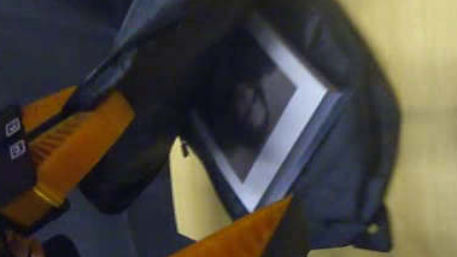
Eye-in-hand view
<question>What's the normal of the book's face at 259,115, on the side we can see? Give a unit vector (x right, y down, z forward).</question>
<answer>x=-0.80, y=0.09, z=-0.59</answer>
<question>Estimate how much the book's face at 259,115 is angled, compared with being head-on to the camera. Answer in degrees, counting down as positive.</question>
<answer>6</answer>
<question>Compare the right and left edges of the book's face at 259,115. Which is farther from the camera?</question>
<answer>Left.</answer>
